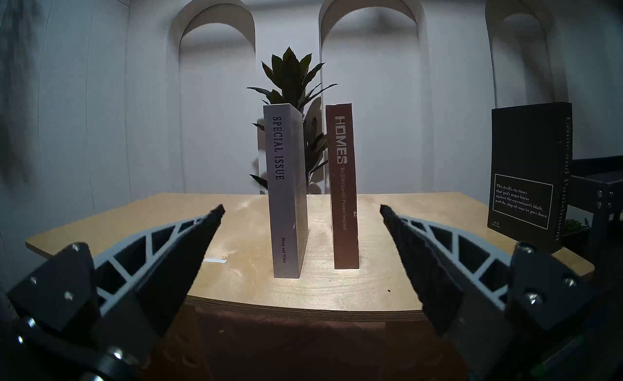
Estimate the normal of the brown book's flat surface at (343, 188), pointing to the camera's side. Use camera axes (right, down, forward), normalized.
x=-0.08, y=0.23, z=-0.97
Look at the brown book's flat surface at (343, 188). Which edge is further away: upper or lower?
Lower
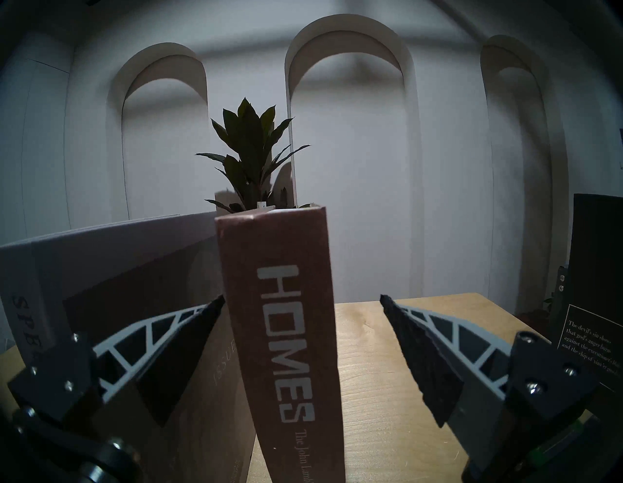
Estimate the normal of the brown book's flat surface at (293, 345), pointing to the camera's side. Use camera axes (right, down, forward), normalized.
x=0.02, y=0.18, z=-0.98
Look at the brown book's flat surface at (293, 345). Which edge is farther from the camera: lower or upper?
Lower
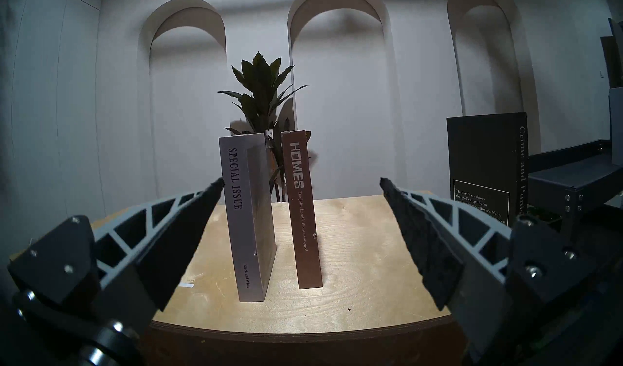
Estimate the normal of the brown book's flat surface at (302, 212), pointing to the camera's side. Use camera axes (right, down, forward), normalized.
x=0.02, y=0.23, z=-0.97
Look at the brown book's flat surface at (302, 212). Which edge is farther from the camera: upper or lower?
Lower
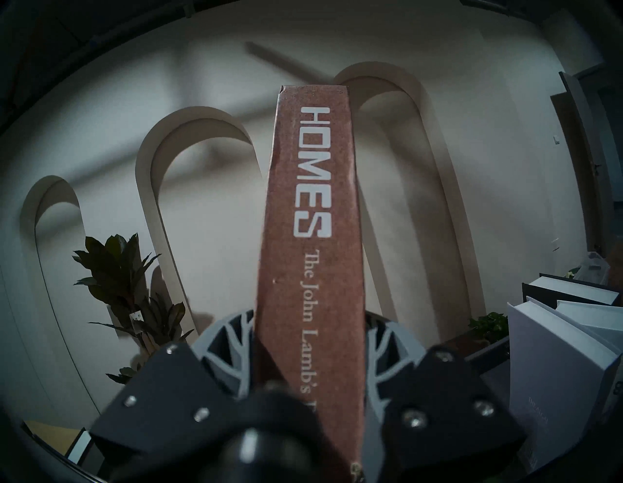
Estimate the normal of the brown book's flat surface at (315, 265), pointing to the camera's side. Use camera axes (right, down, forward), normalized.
x=0.02, y=-0.37, z=-0.93
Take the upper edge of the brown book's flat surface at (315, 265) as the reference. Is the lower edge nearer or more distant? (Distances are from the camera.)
Nearer
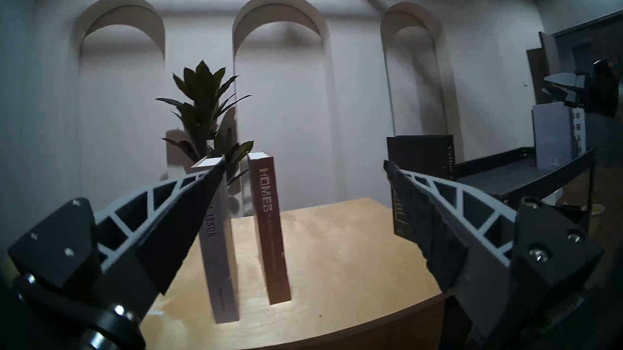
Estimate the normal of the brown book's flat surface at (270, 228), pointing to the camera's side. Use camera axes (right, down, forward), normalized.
x=0.28, y=0.17, z=-0.94
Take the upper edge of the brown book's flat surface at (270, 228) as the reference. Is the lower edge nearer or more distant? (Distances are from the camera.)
More distant
